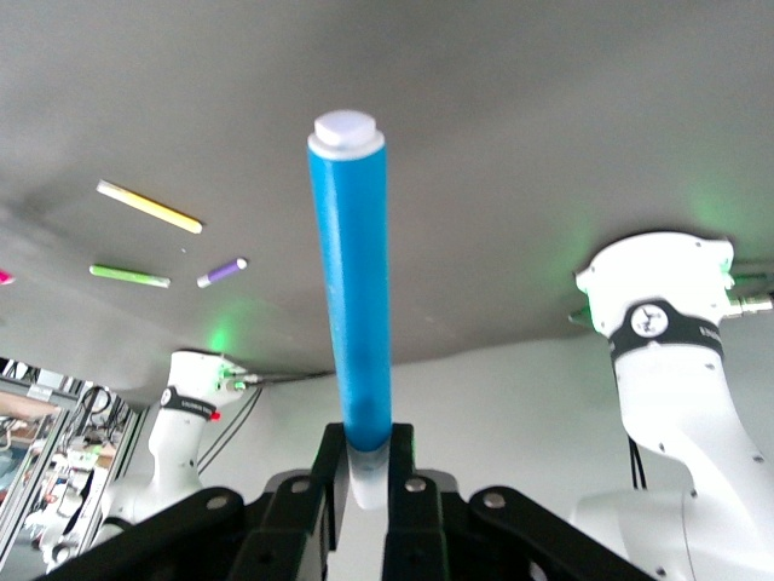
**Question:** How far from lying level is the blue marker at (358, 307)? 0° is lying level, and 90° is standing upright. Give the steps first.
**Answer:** Ends: upper (345, 110); lower (372, 508)
Axis, lower to upper (right, down, forward): (-0.02, -0.80, -0.60)
Up: (-0.11, 0.87, -0.48)
Result: 24 degrees

